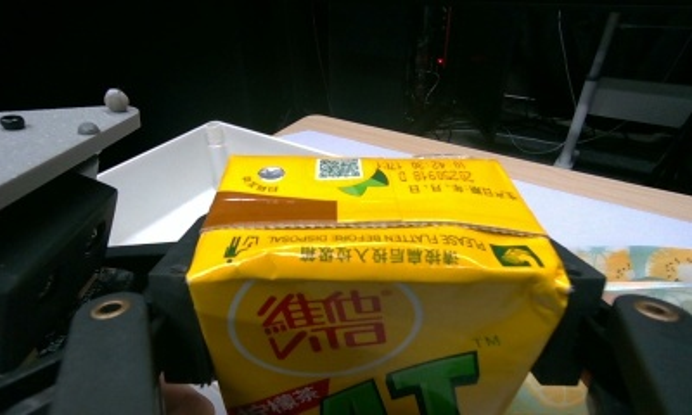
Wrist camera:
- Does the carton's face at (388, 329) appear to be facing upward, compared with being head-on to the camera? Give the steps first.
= Normal (right, down, forward): (0.05, 0.56, -0.83)
Result: nope
